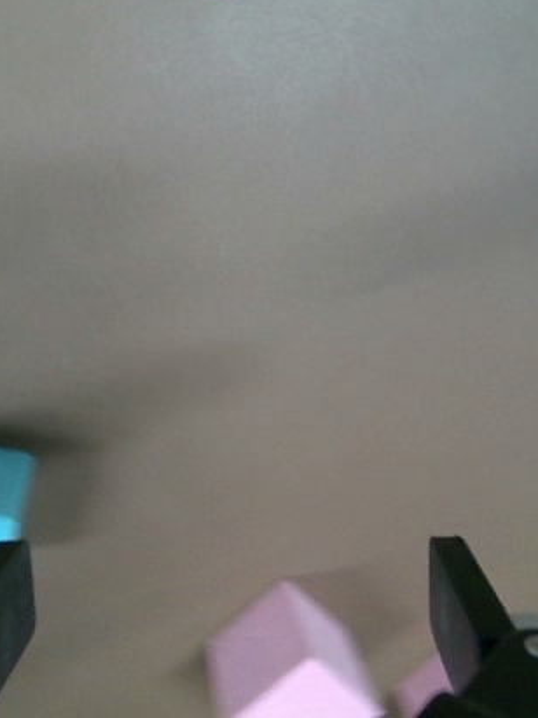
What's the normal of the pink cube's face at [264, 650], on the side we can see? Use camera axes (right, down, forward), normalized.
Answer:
x=-0.64, y=-0.67, z=-0.37
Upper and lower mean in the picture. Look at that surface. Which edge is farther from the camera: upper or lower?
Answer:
Upper
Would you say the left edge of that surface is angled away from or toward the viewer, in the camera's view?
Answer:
Away
